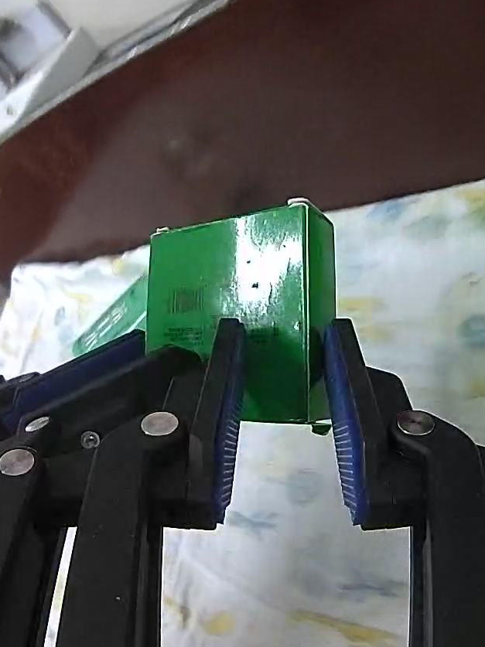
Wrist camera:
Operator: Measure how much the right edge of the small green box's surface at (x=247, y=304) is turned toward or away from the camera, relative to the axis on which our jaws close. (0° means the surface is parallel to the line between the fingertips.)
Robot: toward by 27 deg
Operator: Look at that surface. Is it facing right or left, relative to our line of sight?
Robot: left
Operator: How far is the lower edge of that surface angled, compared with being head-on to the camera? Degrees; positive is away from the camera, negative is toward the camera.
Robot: -10
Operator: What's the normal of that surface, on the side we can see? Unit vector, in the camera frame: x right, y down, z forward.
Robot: [-0.52, -0.12, -0.84]
